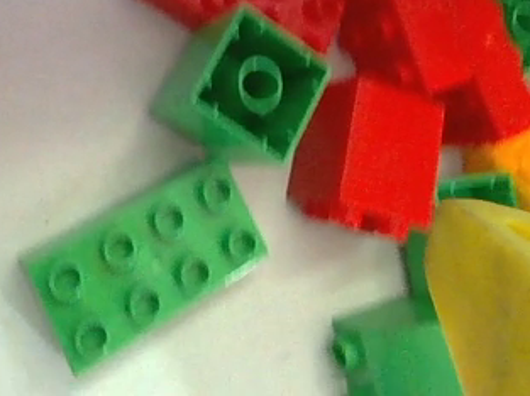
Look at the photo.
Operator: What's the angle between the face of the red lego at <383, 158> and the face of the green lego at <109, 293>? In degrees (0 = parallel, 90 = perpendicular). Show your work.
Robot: Normal (right, down, forward): x=0.43, y=0.04, z=-0.90
Other normal: x=0.39, y=0.03, z=-0.92
Result: 3 degrees
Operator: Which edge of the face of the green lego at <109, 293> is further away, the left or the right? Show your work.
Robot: Normal (right, down, forward): x=0.39, y=0.03, z=-0.92
Result: right
